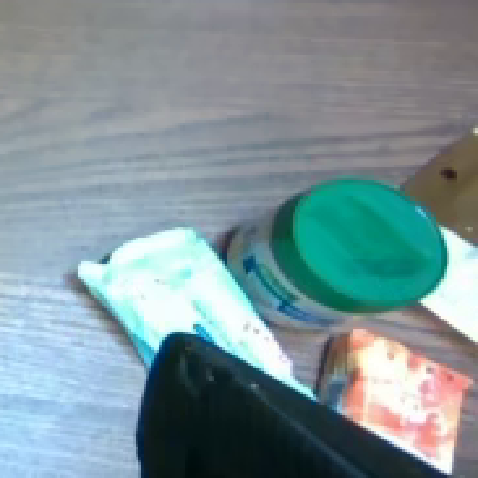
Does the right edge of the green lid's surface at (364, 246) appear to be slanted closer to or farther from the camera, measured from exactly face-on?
farther from the camera
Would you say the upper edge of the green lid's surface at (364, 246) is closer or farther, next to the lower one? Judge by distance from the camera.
farther
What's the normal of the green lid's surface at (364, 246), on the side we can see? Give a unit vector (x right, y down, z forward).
x=0.35, y=-0.24, z=-0.90
